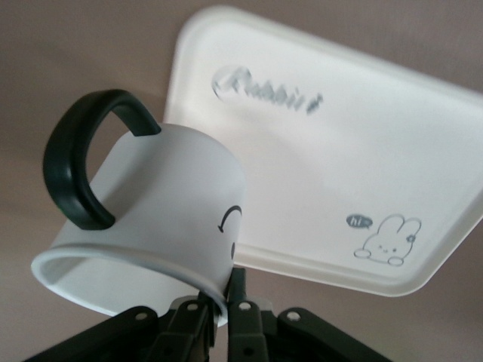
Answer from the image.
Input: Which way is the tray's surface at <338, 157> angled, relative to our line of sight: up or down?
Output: Down
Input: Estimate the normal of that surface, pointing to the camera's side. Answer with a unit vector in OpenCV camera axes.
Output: [0.00, 0.49, -0.87]
